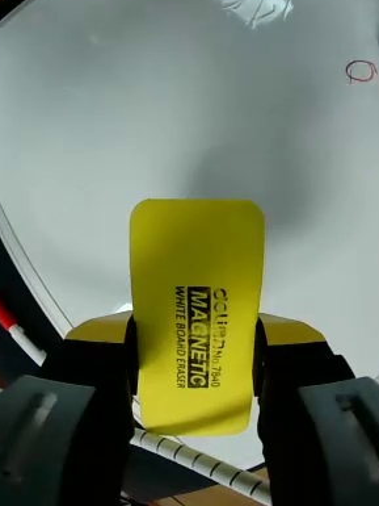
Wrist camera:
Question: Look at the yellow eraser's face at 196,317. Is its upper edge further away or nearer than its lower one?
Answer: Nearer

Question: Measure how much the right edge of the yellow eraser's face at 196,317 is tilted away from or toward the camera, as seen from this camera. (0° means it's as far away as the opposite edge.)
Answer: 0 degrees

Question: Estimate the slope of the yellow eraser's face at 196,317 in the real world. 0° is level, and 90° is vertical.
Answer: 2 degrees

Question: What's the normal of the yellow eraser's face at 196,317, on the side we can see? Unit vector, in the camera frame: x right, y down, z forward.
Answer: x=-0.02, y=0.12, z=-0.99

